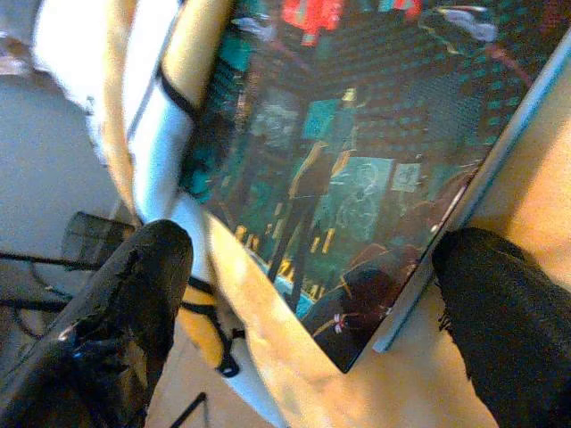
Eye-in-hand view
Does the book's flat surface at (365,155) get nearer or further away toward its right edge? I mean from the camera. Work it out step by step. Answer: Normal (right, down, forward): [-0.75, -0.07, -0.66]
Result: Nearer
